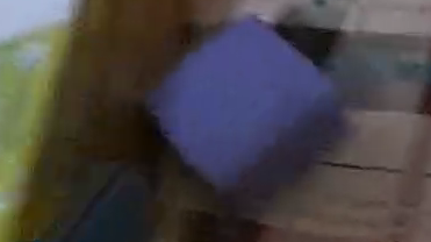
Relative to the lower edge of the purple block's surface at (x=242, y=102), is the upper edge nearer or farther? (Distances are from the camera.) Farther.
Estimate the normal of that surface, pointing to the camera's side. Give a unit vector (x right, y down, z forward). (-0.32, -0.53, -0.78)
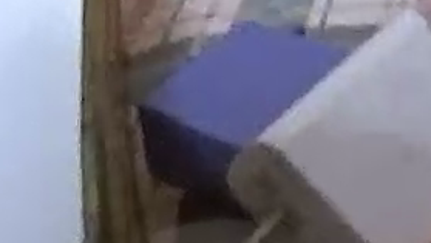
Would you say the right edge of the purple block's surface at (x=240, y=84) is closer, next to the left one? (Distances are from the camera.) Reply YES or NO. YES
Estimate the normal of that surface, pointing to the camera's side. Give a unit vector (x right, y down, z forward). (-0.16, -0.79, -0.59)
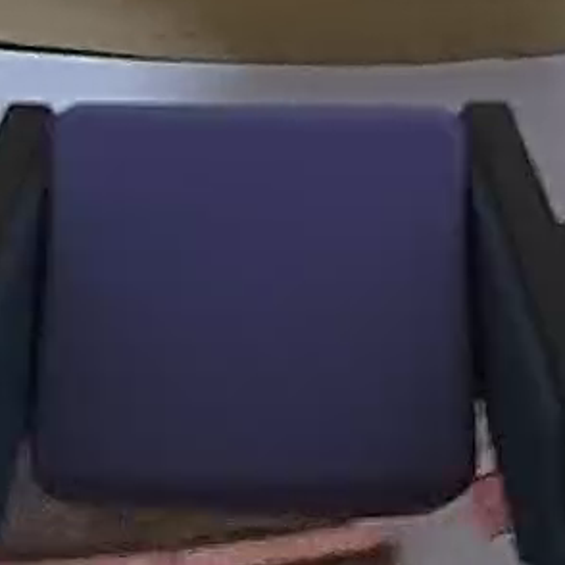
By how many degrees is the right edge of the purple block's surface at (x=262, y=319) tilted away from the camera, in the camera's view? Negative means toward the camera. -2
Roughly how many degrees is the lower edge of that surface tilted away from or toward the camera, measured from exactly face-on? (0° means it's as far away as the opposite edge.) Toward by 12°.
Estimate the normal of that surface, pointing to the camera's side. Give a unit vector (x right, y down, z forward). (-0.02, -0.23, -0.97)
